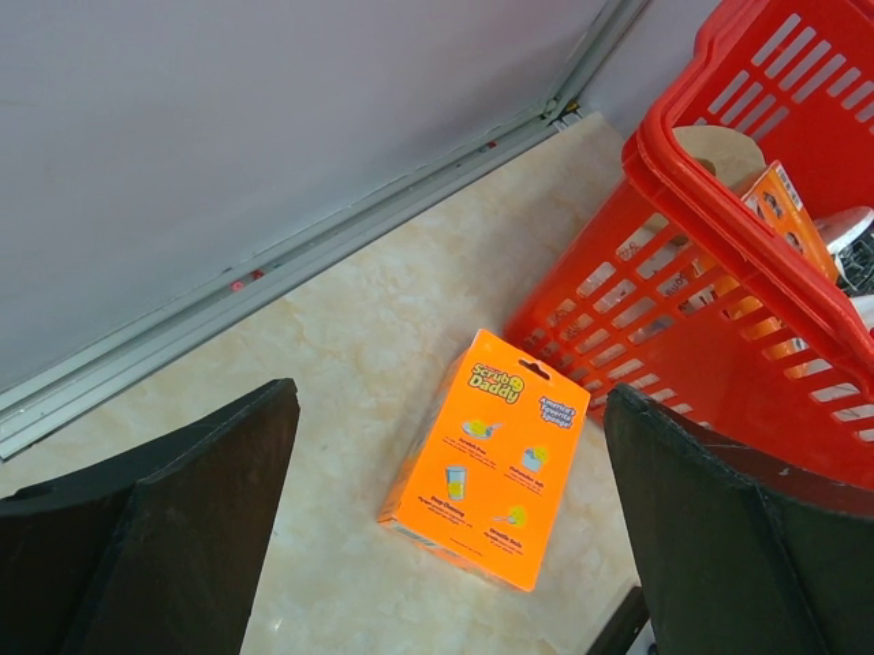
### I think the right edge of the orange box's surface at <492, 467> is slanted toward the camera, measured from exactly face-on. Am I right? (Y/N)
N

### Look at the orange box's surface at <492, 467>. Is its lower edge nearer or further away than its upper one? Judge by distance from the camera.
nearer

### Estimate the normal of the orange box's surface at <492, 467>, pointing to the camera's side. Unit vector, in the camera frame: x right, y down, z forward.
x=0.33, y=-0.39, z=-0.86

